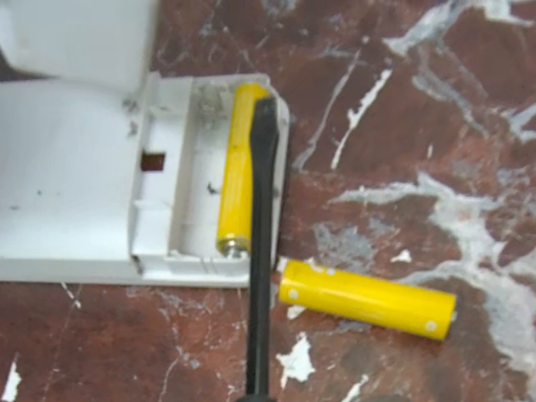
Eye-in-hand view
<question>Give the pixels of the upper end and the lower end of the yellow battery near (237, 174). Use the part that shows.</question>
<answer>(244, 82) and (232, 255)</answer>
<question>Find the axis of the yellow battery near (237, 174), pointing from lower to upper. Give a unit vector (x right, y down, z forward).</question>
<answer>[0.05, -0.80, 0.60]</answer>
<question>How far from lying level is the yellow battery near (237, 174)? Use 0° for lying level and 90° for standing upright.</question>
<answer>0°</answer>
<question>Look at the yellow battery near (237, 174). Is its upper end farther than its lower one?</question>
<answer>yes</answer>
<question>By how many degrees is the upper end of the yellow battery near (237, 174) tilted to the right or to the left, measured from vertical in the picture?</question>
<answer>to the right by 4°</answer>
